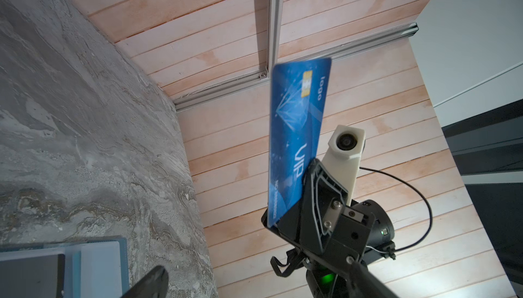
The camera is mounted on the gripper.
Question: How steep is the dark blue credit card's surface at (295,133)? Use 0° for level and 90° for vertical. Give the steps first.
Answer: Normal (right, down, forward): [0.75, 0.27, -0.60]
Up: [0.96, -0.29, 0.04]
Result: 52°

